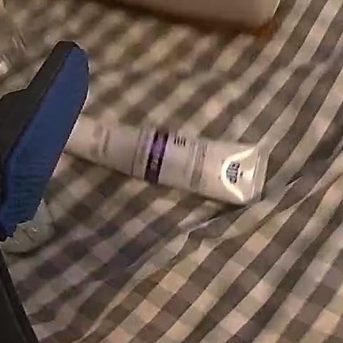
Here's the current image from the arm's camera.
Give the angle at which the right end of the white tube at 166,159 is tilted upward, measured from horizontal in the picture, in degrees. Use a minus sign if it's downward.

-13

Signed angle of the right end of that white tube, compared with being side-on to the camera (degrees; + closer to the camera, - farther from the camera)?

2

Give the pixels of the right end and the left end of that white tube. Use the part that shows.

265,177 and 69,133

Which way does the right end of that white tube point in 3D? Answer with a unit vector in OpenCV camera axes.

x=0.98, y=0.21, z=-0.02

